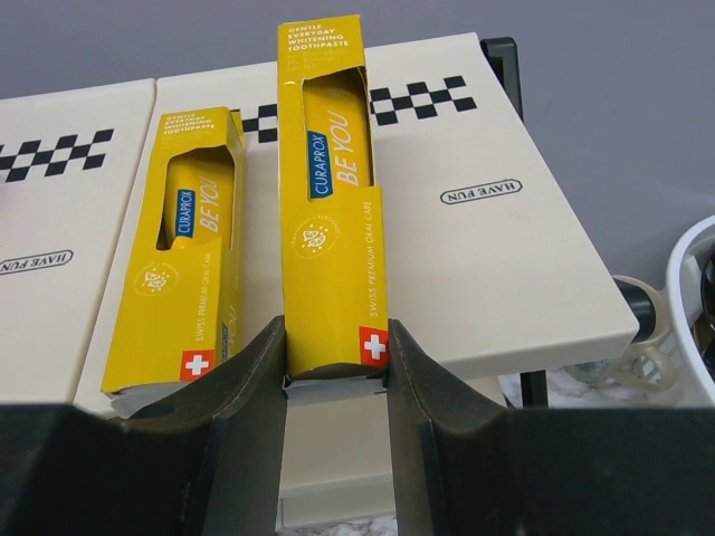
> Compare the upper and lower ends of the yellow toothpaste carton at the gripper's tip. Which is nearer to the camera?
Lower.
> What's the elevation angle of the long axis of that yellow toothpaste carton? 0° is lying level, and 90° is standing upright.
9 deg.
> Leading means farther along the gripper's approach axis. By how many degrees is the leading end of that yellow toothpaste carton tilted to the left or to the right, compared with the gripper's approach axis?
Left by 5 deg.
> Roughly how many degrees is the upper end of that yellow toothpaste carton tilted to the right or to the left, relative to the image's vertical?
Left by 4 deg.
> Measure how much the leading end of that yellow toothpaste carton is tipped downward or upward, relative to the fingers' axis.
Up by 14 deg.
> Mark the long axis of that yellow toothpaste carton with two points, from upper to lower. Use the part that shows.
(x=316, y=17) and (x=342, y=376)
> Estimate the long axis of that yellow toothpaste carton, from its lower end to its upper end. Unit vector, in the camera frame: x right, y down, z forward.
[-0.09, -0.89, 0.45]
